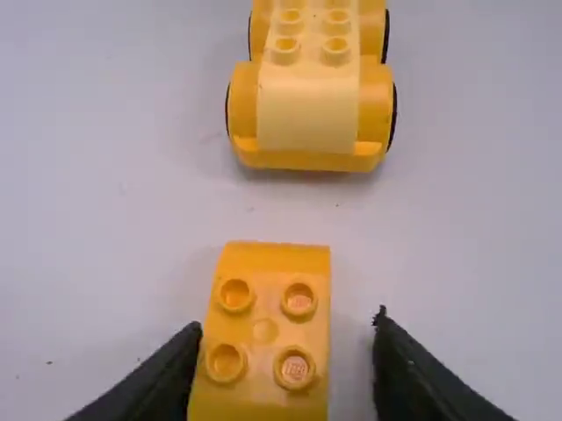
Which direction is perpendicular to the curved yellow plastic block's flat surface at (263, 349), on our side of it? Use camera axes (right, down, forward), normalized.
(-0.09, -0.48, -0.87)
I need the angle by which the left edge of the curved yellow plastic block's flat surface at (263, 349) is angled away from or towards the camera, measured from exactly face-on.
8 deg away
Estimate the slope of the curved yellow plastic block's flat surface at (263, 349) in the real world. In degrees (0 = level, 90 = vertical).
3 deg
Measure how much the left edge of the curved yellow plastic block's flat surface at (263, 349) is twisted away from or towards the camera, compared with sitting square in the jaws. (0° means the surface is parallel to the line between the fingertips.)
4 deg away
